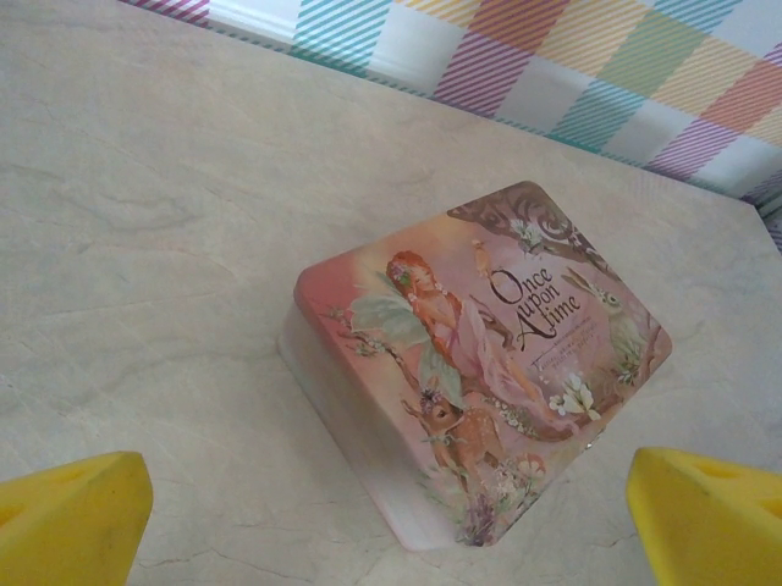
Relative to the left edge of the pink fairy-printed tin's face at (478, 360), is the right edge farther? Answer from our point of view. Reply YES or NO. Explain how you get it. Normal (right, down, forward): x=0.38, y=-0.49, z=-0.78
Result: YES
